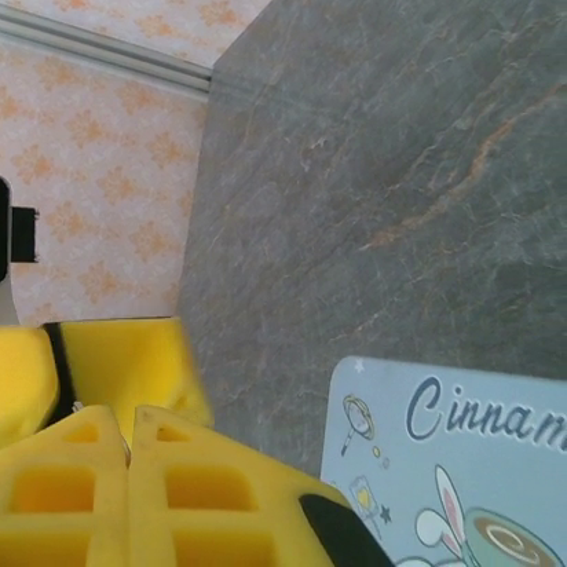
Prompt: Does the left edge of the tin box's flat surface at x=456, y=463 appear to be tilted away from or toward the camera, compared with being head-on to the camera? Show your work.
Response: Normal (right, down, forward): x=-0.85, y=-0.17, z=-0.49
Result: Away from the camera

